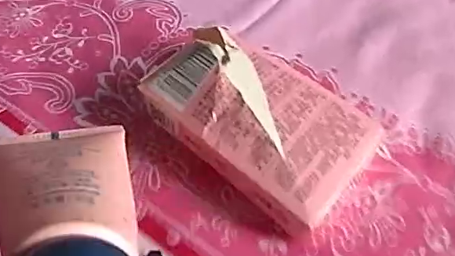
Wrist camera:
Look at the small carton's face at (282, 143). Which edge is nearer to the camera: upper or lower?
Lower

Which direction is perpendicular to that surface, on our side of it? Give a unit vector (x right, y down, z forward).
(0.23, -0.56, -0.79)

